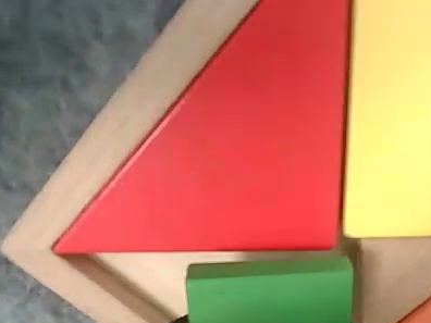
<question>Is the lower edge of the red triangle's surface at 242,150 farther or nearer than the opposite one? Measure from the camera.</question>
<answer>farther</answer>
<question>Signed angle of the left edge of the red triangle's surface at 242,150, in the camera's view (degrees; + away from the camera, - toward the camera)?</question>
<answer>2</answer>
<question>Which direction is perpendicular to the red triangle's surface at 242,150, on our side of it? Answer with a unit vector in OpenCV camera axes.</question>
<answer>(-0.09, 0.26, -0.96)</answer>
